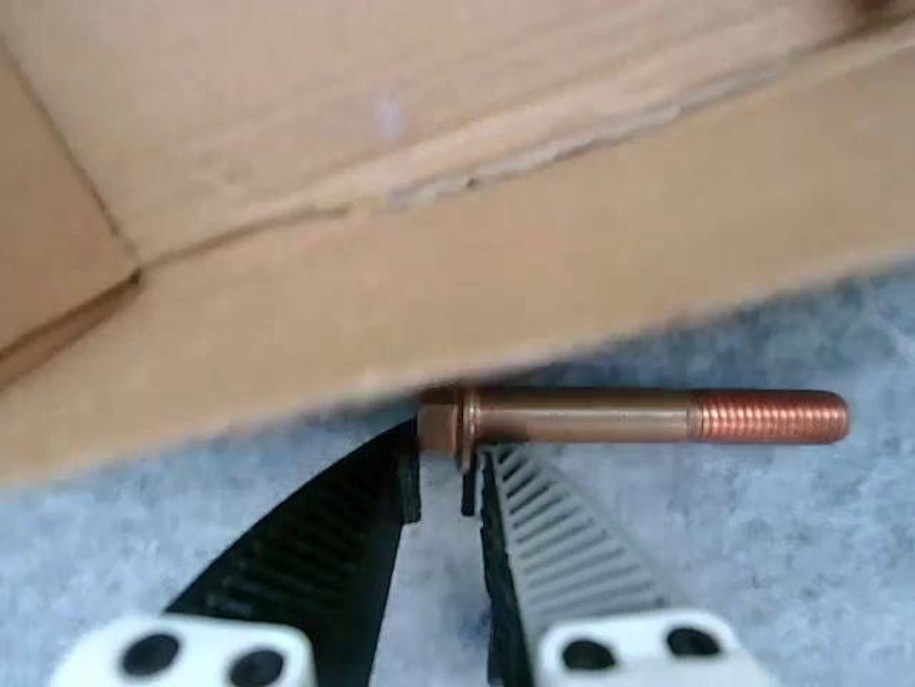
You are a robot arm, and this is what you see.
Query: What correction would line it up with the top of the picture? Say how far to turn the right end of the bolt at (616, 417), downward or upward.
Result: 0 deg.
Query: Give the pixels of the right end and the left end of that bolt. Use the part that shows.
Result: (850, 415) and (418, 418)
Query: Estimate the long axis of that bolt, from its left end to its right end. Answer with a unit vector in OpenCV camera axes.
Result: x=0.99, y=-0.02, z=-0.13
